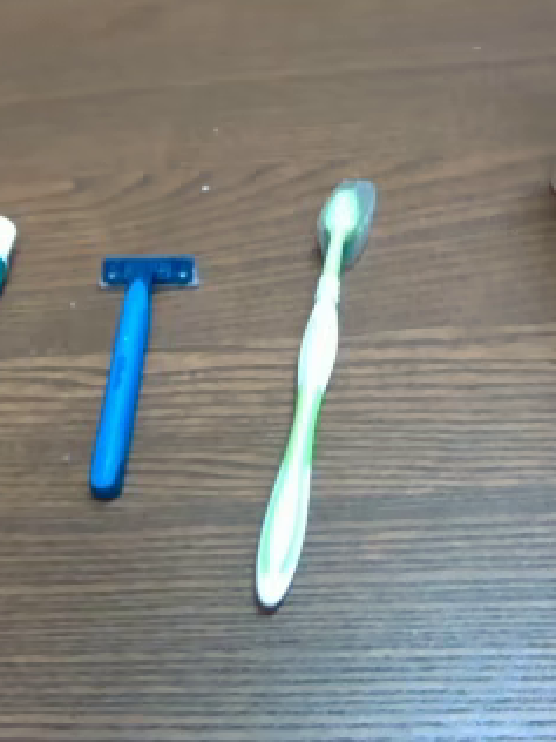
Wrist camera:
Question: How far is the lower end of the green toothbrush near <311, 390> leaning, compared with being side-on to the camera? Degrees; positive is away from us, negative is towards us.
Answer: -38

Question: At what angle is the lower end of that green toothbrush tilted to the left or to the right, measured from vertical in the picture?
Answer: left by 12°

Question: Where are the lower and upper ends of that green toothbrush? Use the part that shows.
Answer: <266, 609> and <354, 179>

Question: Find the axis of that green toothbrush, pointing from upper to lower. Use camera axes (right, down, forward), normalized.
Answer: (-0.19, 0.79, -0.58)

